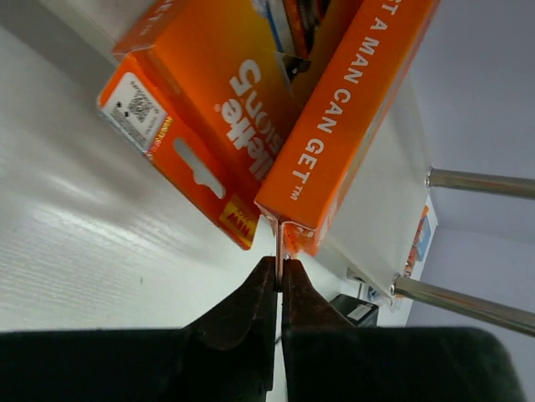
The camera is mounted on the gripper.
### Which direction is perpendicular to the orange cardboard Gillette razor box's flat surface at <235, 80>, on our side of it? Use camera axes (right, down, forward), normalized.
[0.74, 0.17, -0.65]

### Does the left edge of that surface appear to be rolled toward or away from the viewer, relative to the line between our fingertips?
toward

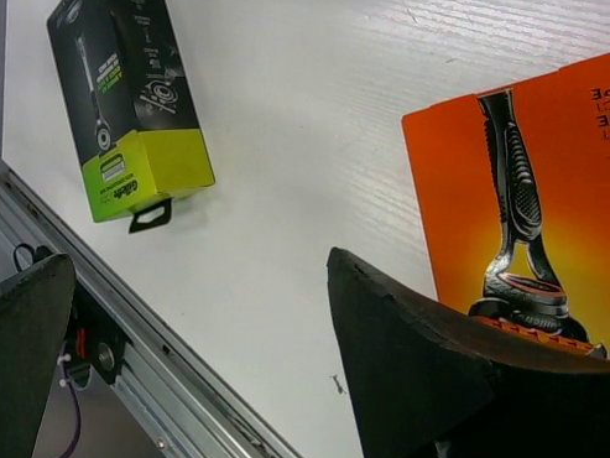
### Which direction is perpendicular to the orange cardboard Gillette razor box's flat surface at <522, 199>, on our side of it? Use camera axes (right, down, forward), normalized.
[-0.62, 0.16, -0.77]

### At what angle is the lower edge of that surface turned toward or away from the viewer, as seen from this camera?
away by 7 degrees

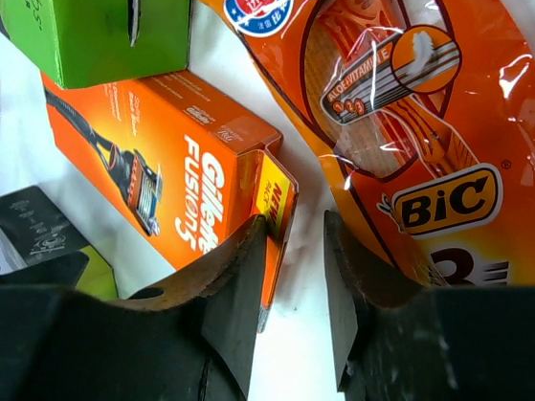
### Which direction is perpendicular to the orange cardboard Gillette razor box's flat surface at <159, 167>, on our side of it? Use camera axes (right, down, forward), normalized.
[-0.69, 0.40, -0.60]

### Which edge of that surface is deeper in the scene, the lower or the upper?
lower

